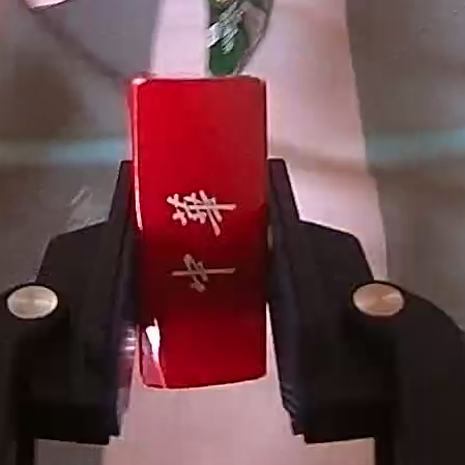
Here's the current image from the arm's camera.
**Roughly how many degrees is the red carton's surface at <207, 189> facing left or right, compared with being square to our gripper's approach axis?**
Right by 4 degrees.

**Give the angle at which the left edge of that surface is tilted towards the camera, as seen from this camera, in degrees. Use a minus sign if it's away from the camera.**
4

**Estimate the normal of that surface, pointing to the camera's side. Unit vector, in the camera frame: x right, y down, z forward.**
(0.10, 0.07, -0.99)

